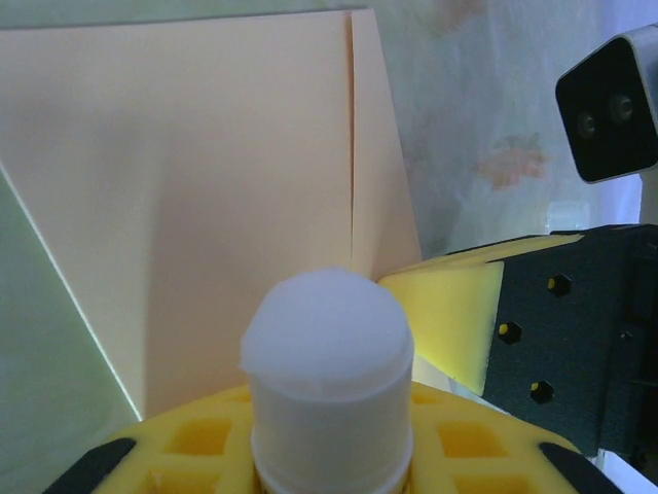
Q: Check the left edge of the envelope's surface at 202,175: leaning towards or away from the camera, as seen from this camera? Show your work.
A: Normal (right, down, forward): [0.75, 0.02, -0.66]
Result: Towards
